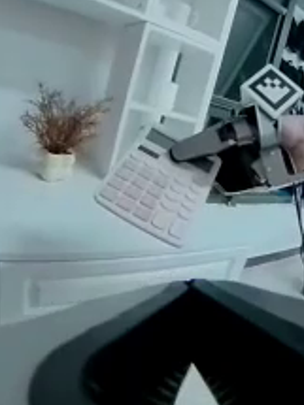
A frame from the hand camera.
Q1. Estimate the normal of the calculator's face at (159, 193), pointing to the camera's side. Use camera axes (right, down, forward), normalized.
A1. x=0.21, y=-0.47, z=-0.86

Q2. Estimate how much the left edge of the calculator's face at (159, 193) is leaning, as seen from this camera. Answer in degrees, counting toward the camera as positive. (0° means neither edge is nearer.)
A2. 15

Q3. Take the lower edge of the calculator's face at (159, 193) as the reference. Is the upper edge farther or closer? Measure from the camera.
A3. farther

